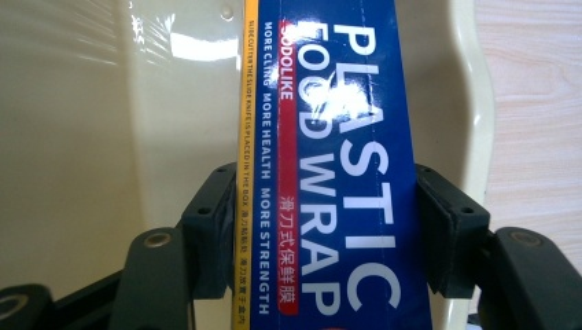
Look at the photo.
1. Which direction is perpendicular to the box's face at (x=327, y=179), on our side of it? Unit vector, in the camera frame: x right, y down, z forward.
x=0.09, y=-0.22, z=-0.97
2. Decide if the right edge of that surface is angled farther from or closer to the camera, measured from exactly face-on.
farther from the camera
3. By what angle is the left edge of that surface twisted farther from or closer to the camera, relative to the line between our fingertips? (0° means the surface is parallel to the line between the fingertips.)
closer to the camera by 5 degrees
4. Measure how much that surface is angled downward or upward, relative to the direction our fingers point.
upward by 31 degrees
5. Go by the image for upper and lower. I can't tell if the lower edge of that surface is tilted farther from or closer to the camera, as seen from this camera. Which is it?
closer to the camera
